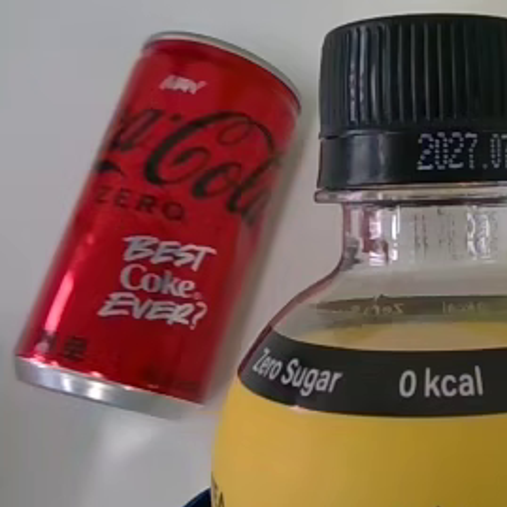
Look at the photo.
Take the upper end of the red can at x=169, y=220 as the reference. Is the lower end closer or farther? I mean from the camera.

closer

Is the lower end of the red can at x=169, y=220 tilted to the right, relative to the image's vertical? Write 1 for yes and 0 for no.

0

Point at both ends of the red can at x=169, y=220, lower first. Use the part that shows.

x=105, y=403 and x=232, y=46

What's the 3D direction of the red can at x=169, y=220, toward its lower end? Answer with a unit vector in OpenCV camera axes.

(-0.28, 0.94, -0.20)

